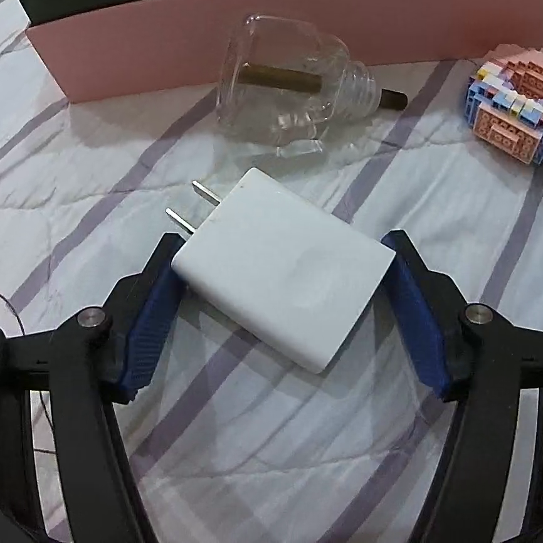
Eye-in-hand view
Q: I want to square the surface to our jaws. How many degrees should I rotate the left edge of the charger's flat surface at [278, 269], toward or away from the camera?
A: Turn it 1 deg away from the camera
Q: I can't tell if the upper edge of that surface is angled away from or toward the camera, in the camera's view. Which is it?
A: Away
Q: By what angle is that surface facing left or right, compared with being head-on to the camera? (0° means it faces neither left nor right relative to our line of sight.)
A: 2 deg right
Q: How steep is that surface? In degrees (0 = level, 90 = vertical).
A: 4 deg
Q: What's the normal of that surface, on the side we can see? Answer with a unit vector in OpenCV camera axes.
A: [0.02, -0.26, -0.96]
